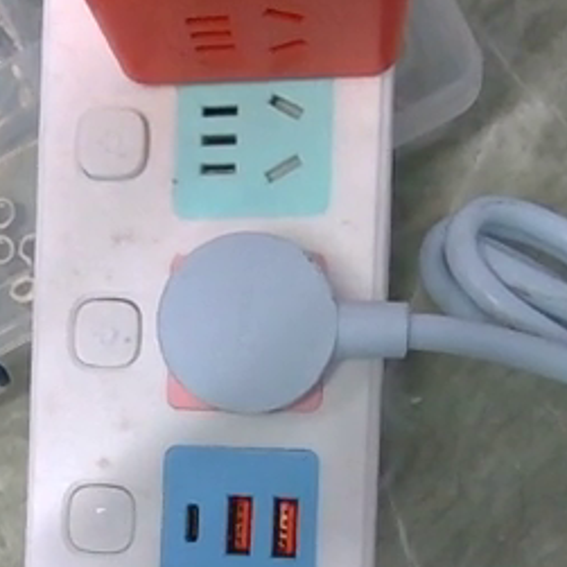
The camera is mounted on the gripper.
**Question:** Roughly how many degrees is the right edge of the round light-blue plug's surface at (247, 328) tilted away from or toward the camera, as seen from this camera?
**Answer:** 3 degrees toward the camera

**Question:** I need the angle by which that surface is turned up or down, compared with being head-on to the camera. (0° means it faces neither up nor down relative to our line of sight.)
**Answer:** 7 degrees up

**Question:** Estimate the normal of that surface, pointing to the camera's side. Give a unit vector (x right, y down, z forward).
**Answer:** (-0.02, -0.16, -0.99)

